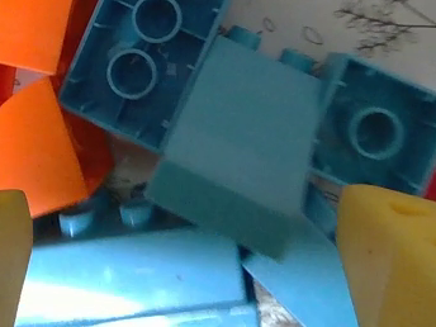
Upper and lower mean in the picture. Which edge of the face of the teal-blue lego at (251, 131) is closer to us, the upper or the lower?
Lower
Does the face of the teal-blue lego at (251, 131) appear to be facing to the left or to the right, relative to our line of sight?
Right
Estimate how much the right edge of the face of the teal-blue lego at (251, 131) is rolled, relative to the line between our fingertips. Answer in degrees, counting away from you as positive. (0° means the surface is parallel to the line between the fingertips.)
16
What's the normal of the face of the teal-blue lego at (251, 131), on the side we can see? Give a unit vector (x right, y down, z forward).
(0.32, -0.49, -0.81)
